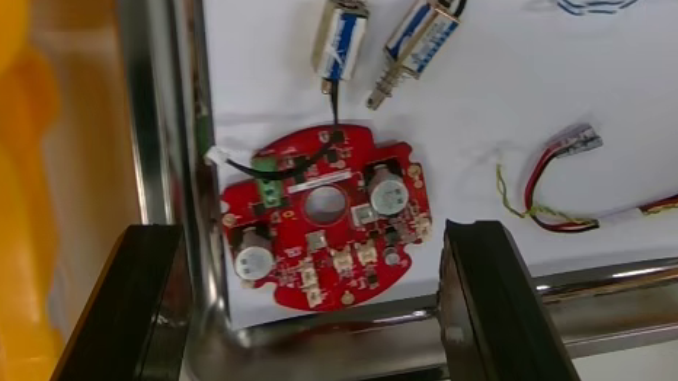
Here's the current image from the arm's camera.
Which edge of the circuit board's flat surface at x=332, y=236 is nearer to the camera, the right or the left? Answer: left
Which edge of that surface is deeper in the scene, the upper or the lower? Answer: lower
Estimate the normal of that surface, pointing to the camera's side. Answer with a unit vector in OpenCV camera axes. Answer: x=0.15, y=0.50, z=-0.85
